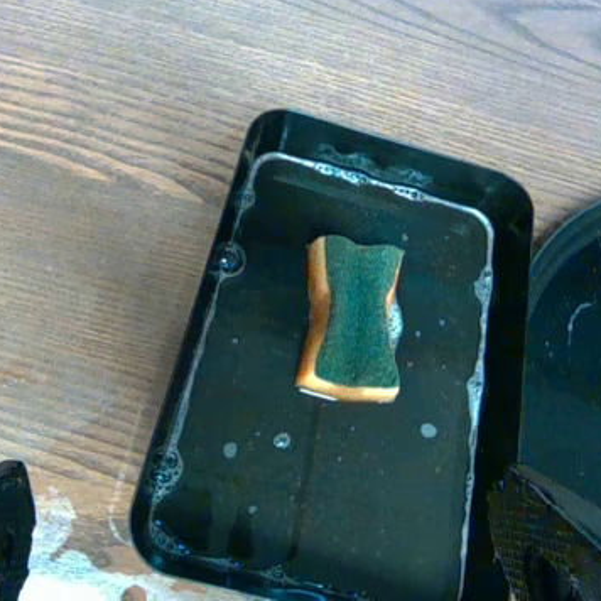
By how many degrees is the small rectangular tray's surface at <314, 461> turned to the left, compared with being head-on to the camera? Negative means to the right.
-13

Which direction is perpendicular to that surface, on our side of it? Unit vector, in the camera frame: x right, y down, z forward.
(0.20, -0.34, -0.92)

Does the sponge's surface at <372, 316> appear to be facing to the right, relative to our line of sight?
Yes.

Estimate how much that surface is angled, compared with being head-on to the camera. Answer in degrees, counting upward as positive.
20

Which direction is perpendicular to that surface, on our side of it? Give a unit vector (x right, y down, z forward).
(0.17, -0.35, -0.92)

